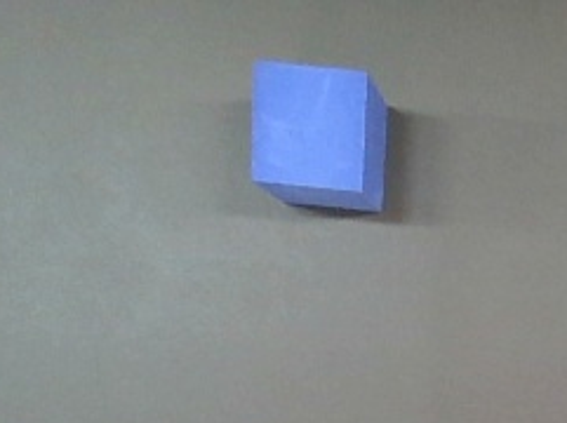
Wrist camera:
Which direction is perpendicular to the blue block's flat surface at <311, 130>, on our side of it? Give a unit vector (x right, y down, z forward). x=-0.20, y=-0.12, z=-0.97
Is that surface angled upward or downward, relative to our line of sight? Up
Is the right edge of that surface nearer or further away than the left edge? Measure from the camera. Nearer
